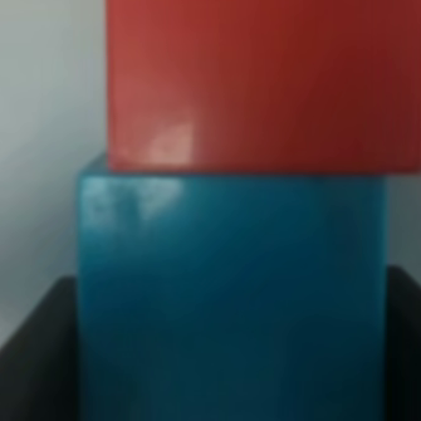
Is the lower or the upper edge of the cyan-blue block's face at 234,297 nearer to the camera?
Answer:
Upper.
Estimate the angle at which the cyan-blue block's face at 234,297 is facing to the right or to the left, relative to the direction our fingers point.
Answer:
4 degrees left.
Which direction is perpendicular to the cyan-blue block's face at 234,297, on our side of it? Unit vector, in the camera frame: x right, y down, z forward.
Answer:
[-0.02, 0.28, -0.96]
